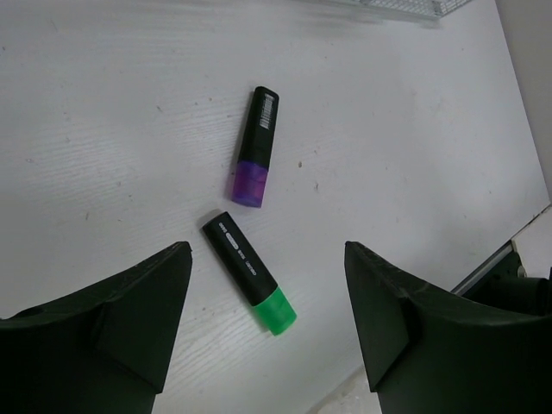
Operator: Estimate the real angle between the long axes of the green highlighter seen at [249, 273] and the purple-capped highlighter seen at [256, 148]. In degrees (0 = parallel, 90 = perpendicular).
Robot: 49°
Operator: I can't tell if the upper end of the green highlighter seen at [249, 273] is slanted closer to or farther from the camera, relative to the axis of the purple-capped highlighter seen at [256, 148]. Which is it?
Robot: closer
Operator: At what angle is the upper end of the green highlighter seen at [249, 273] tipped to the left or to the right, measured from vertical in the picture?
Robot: left by 34°
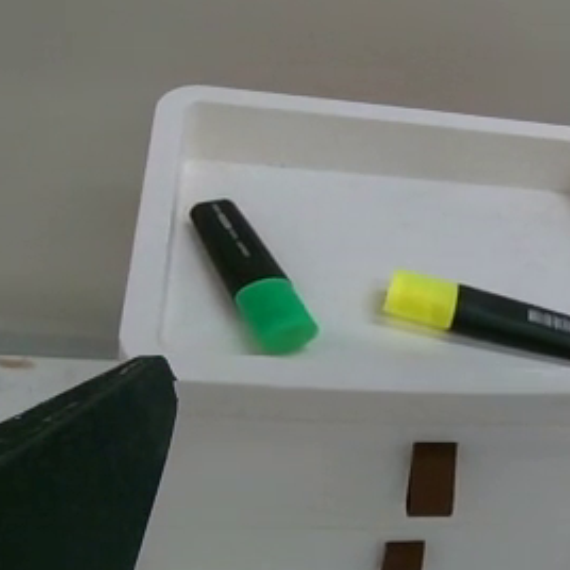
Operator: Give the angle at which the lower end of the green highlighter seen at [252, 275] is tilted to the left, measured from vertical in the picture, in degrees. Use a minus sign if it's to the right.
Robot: -31
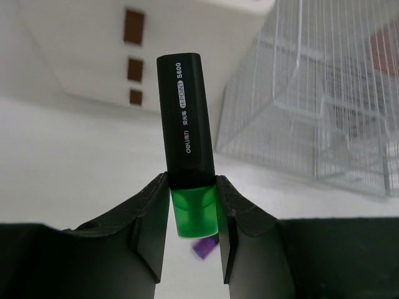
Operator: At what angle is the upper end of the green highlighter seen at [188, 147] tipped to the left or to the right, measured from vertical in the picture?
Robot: left by 7°
